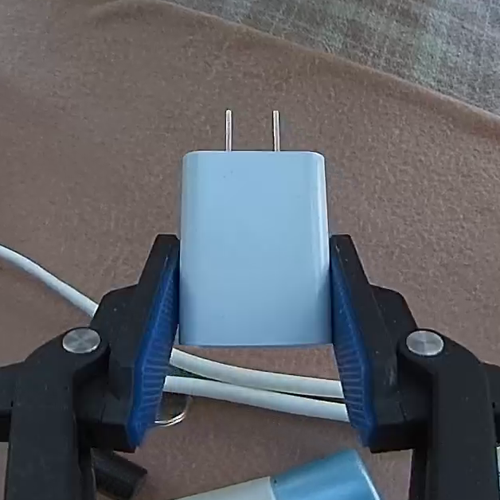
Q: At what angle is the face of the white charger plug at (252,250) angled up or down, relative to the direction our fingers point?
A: up by 35°
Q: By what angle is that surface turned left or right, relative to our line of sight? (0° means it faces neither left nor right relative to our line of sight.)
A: right by 1°
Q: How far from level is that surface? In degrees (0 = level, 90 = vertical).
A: 9°
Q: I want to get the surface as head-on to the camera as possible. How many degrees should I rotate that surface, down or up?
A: turn it down by 6°
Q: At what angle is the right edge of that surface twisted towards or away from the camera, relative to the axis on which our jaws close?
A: 0°
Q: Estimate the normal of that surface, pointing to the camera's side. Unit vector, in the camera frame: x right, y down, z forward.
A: [0.00, -0.10, -0.99]
